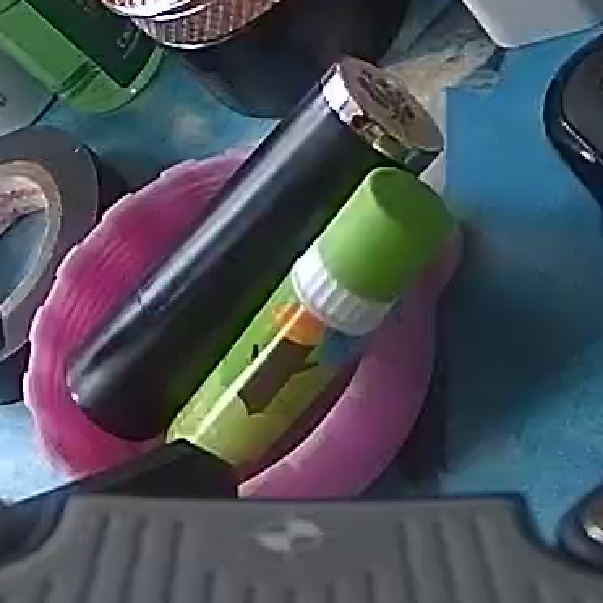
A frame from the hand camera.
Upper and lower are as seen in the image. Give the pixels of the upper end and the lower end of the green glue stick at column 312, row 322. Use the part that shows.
column 421, row 181 and column 199, row 460
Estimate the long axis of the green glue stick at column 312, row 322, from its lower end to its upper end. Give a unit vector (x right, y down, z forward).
x=0.49, y=-0.65, z=-0.58
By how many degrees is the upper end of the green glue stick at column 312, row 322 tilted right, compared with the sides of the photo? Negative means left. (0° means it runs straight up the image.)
39
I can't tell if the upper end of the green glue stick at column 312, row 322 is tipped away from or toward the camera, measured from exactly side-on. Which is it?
toward
